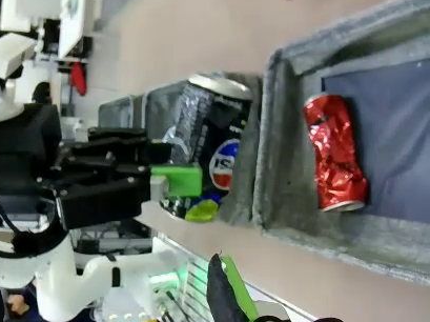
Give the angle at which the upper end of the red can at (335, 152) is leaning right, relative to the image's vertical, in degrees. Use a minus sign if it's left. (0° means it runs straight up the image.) -10
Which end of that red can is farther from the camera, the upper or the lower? Upper
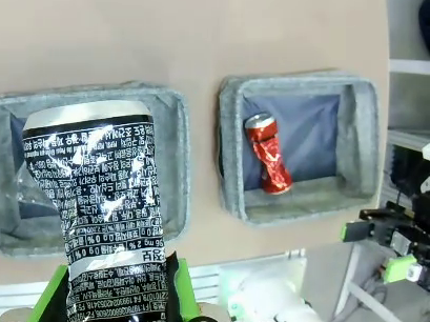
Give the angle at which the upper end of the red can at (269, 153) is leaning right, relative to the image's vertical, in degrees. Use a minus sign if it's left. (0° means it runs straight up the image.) -16
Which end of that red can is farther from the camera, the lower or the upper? Lower
